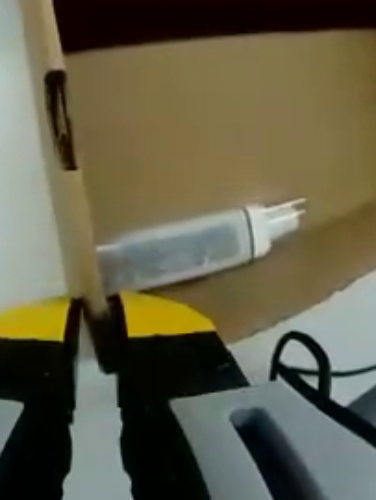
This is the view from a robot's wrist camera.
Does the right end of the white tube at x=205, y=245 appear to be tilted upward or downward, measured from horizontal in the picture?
Up.
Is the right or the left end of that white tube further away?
Right.
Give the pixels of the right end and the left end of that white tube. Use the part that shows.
x=307, y=208 and x=100, y=275
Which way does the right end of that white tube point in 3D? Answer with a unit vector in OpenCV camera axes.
x=0.88, y=-0.26, z=0.39
